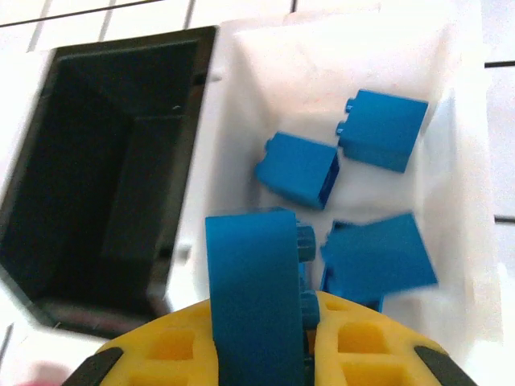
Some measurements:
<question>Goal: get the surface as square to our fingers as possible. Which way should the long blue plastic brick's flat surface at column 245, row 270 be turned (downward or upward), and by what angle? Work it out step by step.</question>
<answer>Normal (right, down, forward): [0.02, 0.02, -1.00]
Fingers: [0.00, -0.44, 0.90]
Result: Turn it down by 25 degrees.</answer>
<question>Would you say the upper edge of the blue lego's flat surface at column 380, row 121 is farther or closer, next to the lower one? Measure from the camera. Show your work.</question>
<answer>Normal (right, down, forward): [-0.30, -0.26, -0.92]
Result: Farther.</answer>
